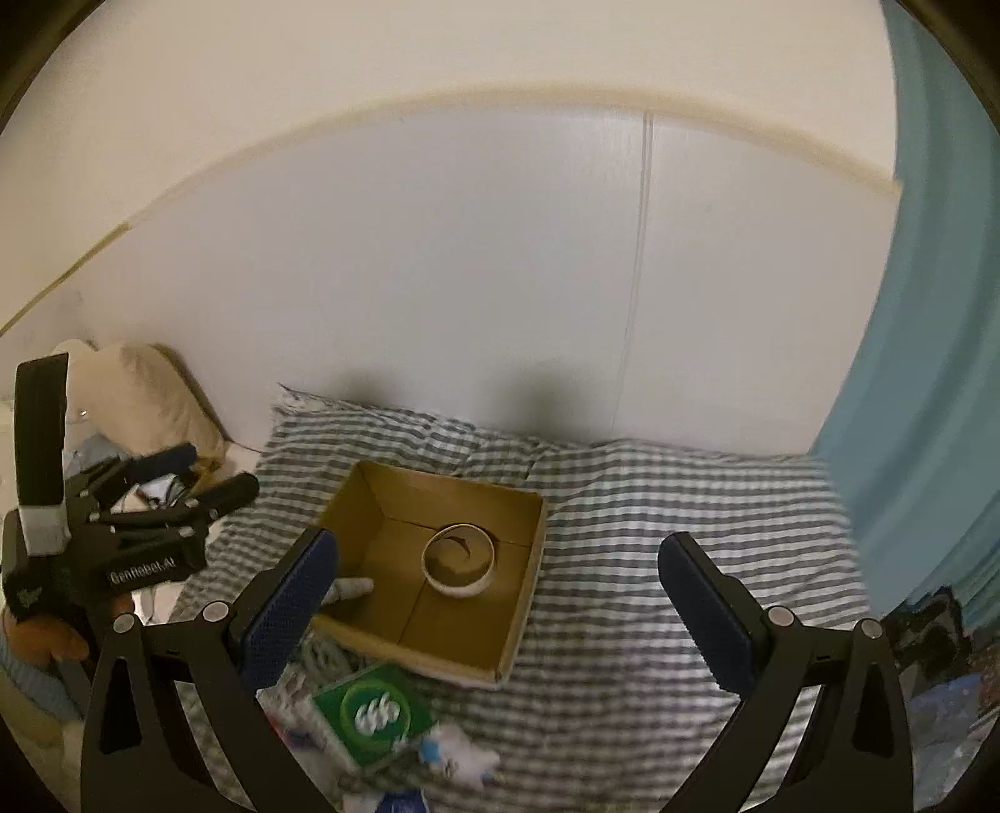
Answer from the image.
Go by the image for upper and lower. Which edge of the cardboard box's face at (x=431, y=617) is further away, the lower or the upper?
Upper.

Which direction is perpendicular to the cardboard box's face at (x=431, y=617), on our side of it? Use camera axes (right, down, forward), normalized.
[-0.05, -0.72, -0.69]

